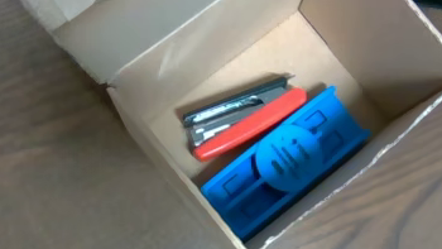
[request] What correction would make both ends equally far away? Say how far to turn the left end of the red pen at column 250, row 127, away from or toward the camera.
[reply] Turn it away from the camera by 16°
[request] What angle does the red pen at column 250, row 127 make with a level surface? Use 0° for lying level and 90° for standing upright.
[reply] 1°
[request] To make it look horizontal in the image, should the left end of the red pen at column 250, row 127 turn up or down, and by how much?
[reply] Turn it up by 31°
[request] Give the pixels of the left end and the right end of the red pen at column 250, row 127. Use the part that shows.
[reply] column 196, row 159 and column 306, row 93
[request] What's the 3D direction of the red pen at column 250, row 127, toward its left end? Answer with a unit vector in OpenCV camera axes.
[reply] (-0.85, 0.49, -0.21)
